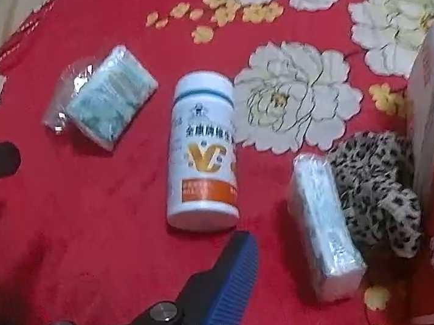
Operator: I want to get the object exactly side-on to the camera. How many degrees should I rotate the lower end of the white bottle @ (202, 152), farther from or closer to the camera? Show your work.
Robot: Ends: lower (203, 233); upper (207, 70)
Axis, upper to lower (right, down, forward): x=0.00, y=0.89, z=-0.46
Result: turn it farther from the camera by 30°
